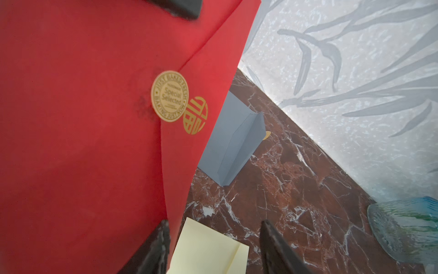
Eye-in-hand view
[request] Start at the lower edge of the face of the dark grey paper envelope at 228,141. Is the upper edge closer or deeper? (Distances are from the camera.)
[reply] Deeper.
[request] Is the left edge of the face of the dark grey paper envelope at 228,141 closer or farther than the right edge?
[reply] Closer.
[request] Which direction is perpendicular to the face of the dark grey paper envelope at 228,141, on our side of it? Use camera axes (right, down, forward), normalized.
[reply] x=0.40, y=-0.51, z=-0.76
